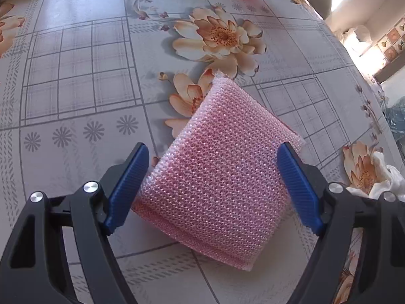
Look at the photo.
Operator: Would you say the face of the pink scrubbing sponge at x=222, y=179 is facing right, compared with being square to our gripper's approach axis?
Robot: yep
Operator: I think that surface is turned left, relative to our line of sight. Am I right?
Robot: nope
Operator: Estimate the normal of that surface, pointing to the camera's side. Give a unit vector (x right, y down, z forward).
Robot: (0.22, -0.15, -0.96)
